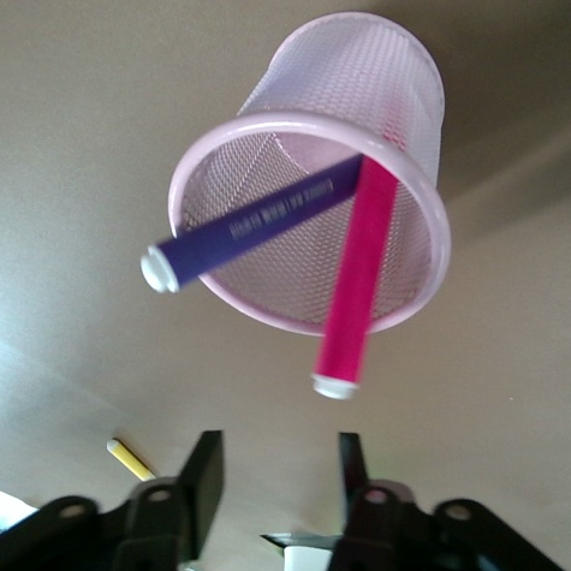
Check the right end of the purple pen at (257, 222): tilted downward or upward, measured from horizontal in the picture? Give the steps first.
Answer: Ends: right (368, 168); left (144, 278)
Result: Up.
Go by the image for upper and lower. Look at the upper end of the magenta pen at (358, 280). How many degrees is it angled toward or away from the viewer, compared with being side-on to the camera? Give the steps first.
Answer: Ends: upper (384, 160); lower (332, 397)
Axis, lower to upper (right, down, forward): [0.23, -0.97, 0.11]
Result: Away by 10°.
